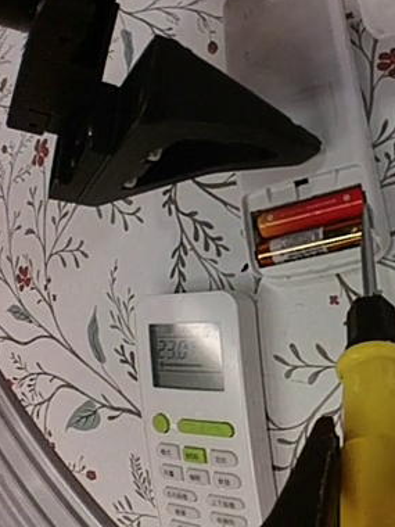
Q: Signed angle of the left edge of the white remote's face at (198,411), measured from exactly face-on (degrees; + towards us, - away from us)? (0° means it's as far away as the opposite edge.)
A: -36
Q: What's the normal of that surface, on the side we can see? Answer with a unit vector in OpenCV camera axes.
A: [-0.58, -0.10, -0.81]
